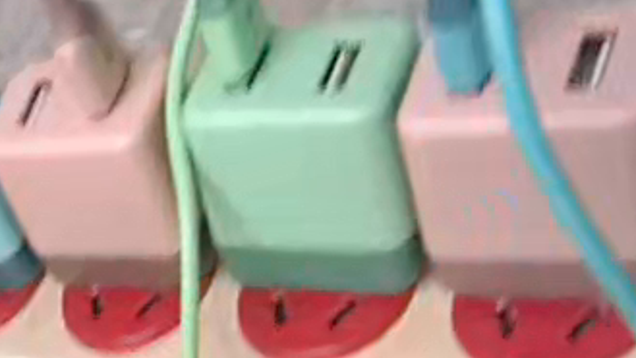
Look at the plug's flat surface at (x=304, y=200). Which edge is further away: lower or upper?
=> Lower
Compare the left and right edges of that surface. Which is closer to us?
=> Right
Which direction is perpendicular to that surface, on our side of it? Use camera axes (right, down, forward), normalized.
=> [-0.24, 0.69, -0.69]
